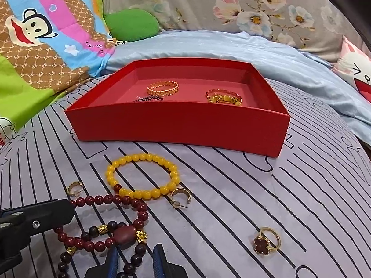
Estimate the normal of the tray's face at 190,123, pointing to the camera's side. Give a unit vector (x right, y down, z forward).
x=-0.16, y=0.61, z=-0.78
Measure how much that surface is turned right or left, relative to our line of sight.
9° left.
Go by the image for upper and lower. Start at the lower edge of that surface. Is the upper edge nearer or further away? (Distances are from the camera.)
Nearer.
